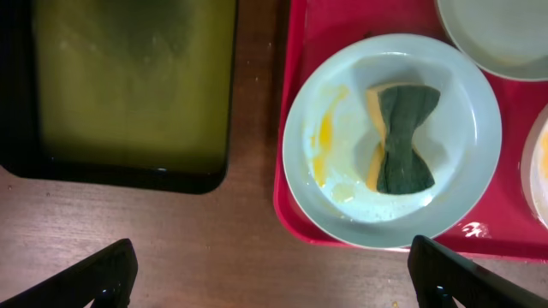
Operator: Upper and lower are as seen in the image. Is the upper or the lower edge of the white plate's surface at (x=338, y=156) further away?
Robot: lower
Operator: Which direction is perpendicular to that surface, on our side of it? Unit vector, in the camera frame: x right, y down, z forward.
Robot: [-0.02, 0.19, -0.98]
